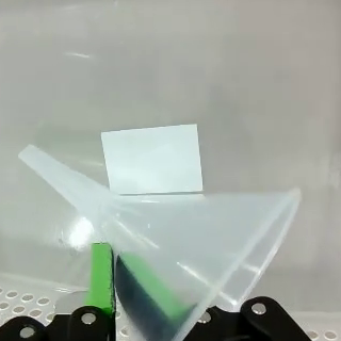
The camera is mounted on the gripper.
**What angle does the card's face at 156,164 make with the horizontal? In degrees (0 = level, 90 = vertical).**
0°

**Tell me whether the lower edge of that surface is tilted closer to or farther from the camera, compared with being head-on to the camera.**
farther

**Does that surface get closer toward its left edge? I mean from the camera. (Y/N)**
N

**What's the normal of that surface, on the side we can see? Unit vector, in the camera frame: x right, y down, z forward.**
(-0.17, 0.32, -0.93)

